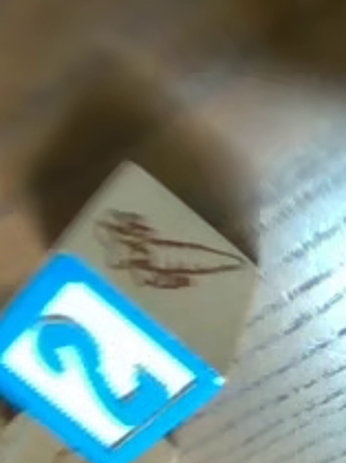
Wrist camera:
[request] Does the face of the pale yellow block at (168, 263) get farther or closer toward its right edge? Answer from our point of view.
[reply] Farther
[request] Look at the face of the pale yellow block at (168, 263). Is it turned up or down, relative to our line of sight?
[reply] Up
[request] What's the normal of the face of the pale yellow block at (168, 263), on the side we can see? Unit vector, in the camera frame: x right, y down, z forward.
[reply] [0.54, -0.60, -0.60]
